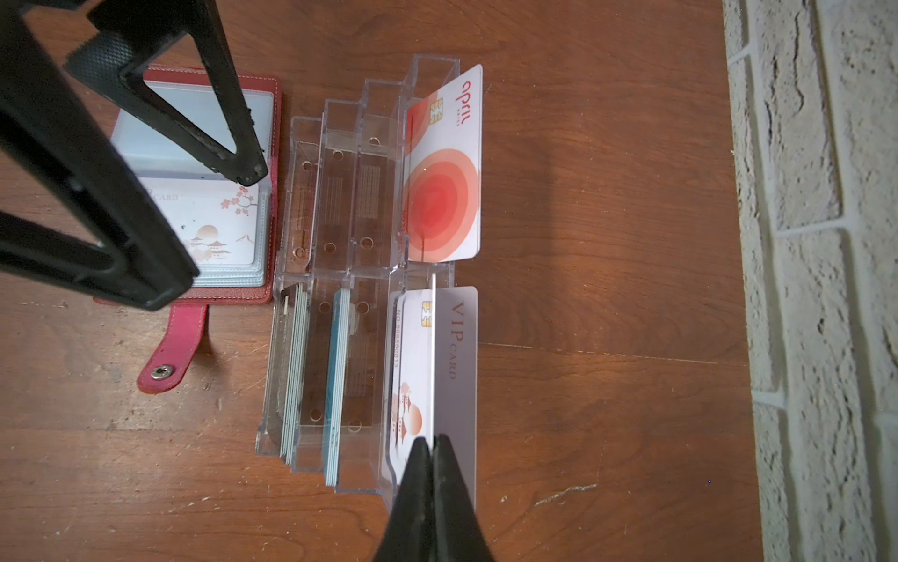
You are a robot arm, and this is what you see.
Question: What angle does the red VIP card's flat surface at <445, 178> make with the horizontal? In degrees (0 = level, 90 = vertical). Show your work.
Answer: Normal (right, down, forward): [-0.63, -0.11, -0.77]
Up: [0.22, -0.13, -0.97]
Result: 52°

